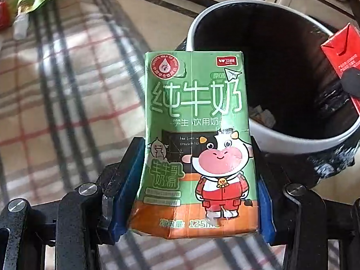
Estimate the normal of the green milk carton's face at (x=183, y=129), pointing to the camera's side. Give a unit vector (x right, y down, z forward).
[-0.04, -0.31, -0.95]
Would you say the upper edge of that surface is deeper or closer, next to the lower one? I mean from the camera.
Deeper
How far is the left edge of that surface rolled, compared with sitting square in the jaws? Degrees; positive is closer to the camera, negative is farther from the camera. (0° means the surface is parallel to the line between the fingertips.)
-1
